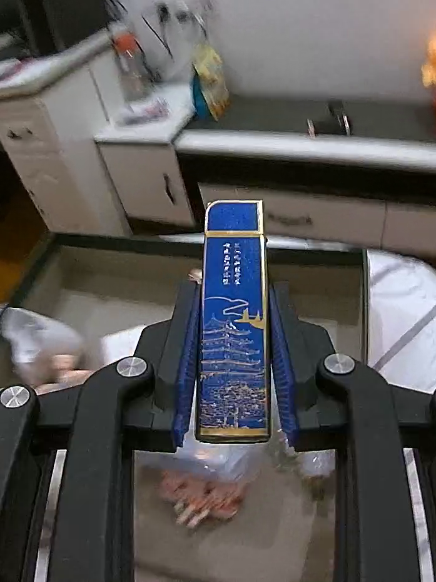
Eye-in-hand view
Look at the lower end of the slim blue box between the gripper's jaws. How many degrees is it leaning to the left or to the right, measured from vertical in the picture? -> 2 degrees left
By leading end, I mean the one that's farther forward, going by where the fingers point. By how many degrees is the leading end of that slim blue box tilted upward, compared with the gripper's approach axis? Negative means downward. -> 36
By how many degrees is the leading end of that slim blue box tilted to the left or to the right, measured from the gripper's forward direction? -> 2 degrees right
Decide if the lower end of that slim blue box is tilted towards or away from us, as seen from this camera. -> towards
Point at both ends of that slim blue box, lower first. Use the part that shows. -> column 229, row 443 and column 237, row 200
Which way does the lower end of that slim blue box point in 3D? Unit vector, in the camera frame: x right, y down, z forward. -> (-0.05, 0.90, -0.43)
